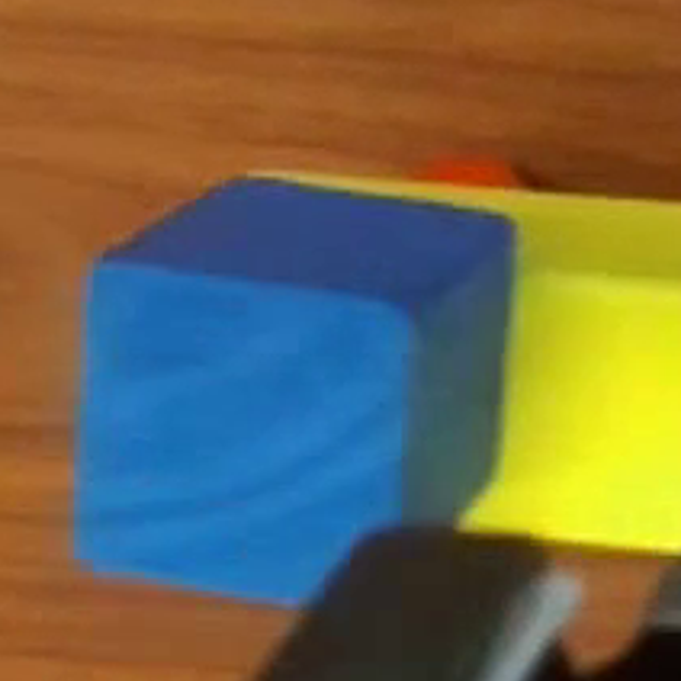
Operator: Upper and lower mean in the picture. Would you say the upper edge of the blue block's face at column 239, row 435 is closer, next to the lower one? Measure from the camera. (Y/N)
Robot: Y
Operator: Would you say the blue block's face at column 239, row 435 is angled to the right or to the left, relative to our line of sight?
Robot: Left.
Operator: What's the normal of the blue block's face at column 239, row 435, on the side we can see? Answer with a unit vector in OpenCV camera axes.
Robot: [-0.46, 0.33, -0.82]
